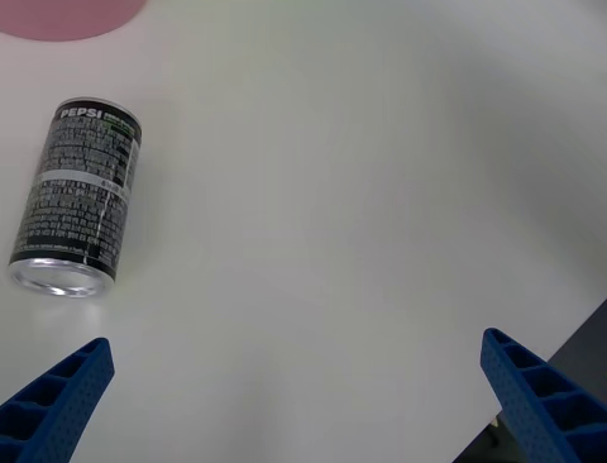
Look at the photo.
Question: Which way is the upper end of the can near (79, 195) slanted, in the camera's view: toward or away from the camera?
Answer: away

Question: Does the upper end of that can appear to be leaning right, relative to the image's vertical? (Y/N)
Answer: Y

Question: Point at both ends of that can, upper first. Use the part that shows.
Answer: (100, 99) and (57, 294)

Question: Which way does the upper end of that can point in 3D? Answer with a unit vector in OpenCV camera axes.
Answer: [-0.01, -0.91, 0.41]

